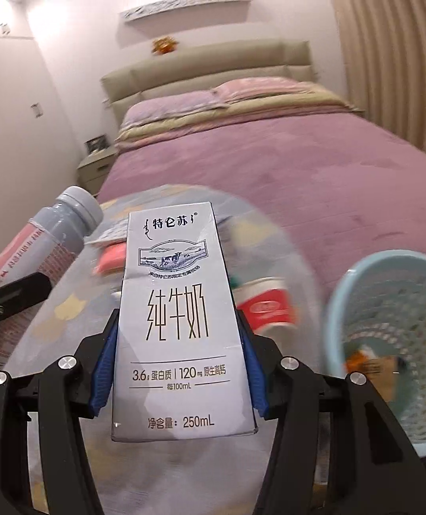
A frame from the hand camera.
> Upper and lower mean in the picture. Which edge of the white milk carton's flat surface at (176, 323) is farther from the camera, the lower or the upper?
Upper.
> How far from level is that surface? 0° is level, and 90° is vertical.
11 degrees.
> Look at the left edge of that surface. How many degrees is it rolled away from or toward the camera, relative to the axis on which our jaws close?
6 degrees away.
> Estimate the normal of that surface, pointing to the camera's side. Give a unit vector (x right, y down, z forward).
(0.00, -0.66, -0.75)
